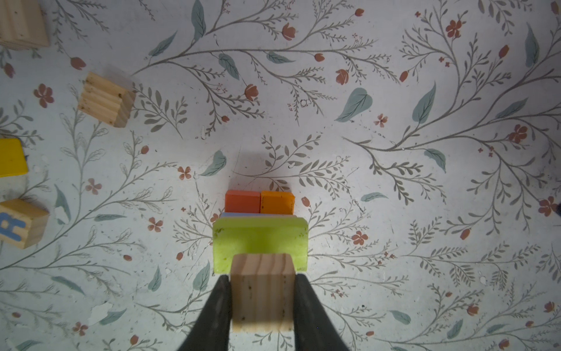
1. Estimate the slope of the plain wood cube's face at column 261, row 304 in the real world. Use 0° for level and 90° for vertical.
7 degrees.
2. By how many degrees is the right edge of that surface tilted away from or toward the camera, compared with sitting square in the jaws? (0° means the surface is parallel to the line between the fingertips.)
2 degrees away.
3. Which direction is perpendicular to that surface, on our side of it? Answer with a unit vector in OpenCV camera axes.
x=0.12, y=0.06, z=-0.99
